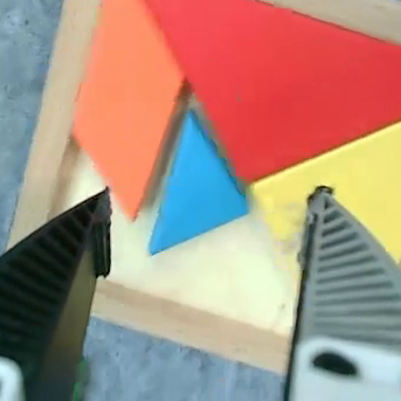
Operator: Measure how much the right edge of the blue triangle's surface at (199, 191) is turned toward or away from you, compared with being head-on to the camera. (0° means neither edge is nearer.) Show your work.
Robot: Normal (right, down, forward): x=0.00, y=0.51, z=-0.86
Result: 0°
